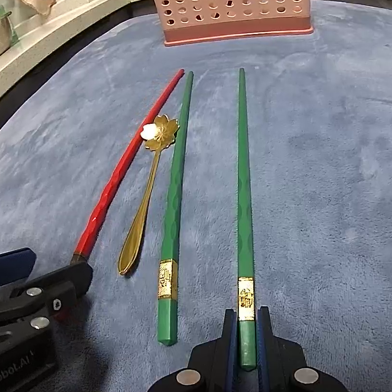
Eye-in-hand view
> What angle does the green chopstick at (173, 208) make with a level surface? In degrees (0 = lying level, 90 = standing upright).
1 deg
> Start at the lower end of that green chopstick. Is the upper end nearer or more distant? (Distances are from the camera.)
More distant
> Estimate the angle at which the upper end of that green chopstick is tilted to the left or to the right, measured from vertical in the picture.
Right by 5 deg
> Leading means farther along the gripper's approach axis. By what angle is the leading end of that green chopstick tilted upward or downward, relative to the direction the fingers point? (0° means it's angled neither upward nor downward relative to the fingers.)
Up by 43 deg
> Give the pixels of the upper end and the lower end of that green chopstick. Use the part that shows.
(191, 72) and (166, 345)
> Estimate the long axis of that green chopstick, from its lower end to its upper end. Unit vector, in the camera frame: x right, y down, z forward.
x=0.02, y=-0.75, z=0.67
